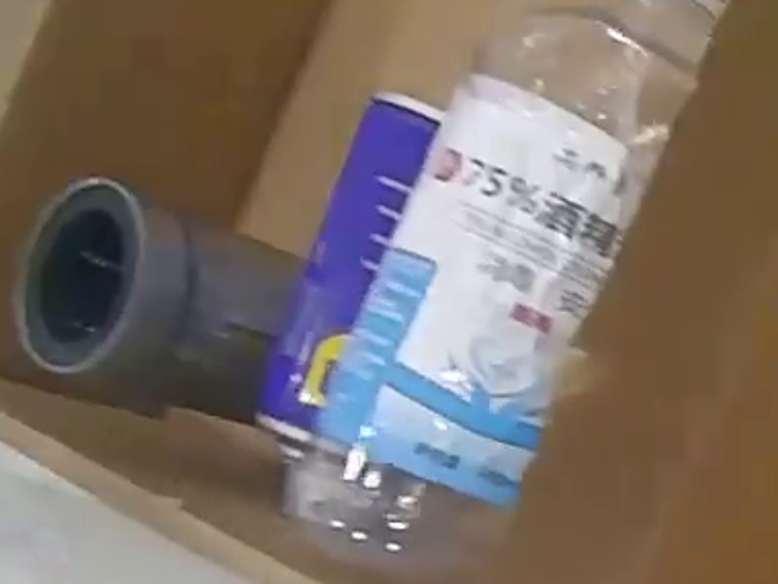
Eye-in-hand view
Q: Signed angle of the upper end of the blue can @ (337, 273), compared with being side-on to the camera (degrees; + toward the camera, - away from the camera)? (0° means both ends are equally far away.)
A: -2
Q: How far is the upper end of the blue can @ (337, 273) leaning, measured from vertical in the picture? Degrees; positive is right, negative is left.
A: 21
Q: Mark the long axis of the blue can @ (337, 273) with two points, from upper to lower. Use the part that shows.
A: (411, 96) and (271, 450)
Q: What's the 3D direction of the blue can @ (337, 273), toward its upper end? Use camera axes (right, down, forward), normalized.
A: x=0.38, y=-0.92, z=0.03
